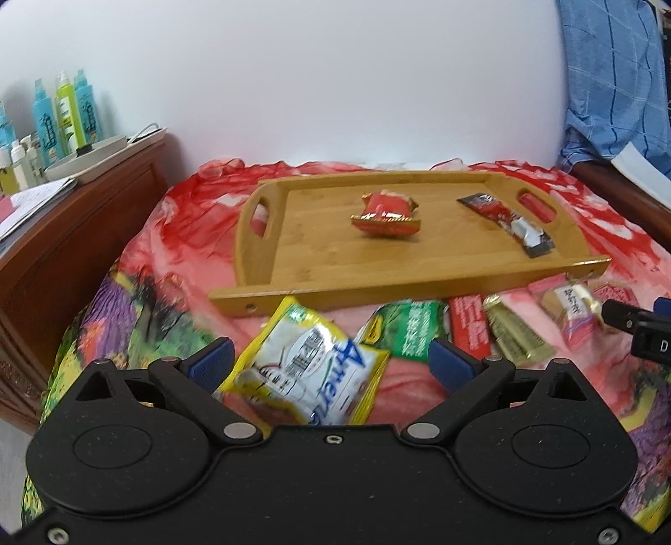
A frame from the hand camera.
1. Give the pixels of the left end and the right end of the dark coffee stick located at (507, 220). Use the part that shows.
(462, 190) and (550, 252)
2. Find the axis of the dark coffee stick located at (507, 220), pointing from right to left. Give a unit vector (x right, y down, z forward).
(-0.20, -0.54, 0.82)
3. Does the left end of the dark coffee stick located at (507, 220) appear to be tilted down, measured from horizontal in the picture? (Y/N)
N
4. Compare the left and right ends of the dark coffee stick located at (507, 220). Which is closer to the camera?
the right end
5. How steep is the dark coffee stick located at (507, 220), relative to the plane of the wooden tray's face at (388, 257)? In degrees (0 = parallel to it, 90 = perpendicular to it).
3 degrees
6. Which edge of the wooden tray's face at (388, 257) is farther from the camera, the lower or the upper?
the upper edge
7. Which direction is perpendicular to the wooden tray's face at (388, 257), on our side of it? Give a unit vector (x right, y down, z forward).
(-0.05, -0.80, -0.59)
